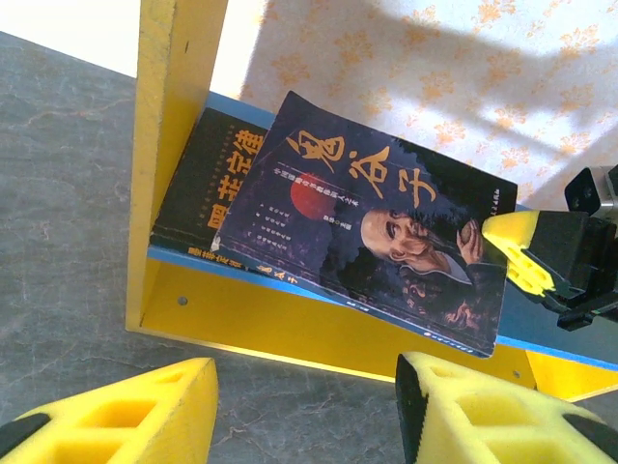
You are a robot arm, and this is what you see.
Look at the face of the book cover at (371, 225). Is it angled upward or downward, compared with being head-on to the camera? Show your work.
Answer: Normal (right, down, forward): (0.27, -0.40, -0.87)
Result: Upward.
